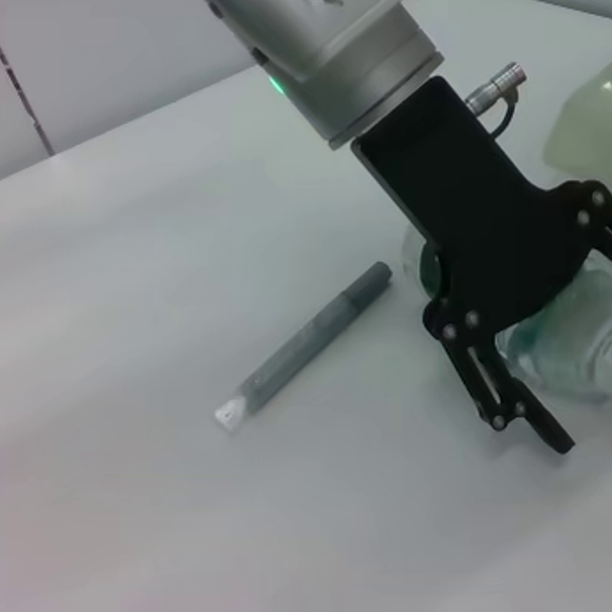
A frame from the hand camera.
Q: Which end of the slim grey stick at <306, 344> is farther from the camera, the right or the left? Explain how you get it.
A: Ends: right <388, 268>; left <221, 424>
Axis, left to right (right, down, forward): x=0.66, y=-0.60, z=0.46
Result: right
